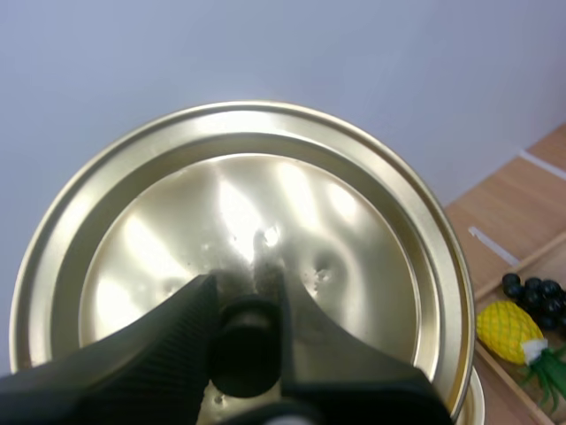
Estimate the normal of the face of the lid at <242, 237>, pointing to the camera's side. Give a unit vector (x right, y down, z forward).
[0.01, -0.02, -1.00]
